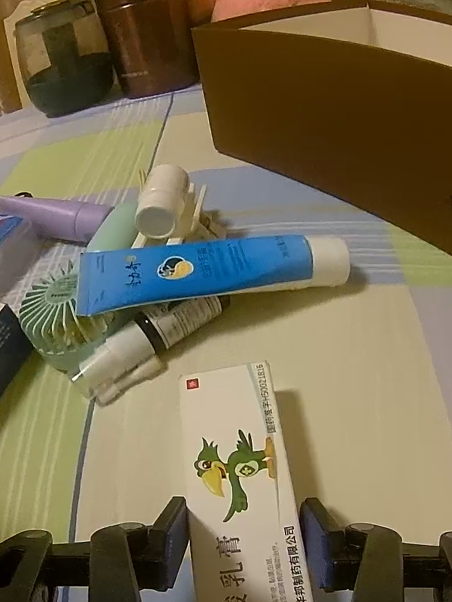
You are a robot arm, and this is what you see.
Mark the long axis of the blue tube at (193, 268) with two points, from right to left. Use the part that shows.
(313, 254) and (74, 290)
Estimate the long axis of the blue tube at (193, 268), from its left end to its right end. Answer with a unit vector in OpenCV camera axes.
(0.99, -0.13, 0.05)
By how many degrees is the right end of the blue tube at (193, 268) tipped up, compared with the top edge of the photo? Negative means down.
8
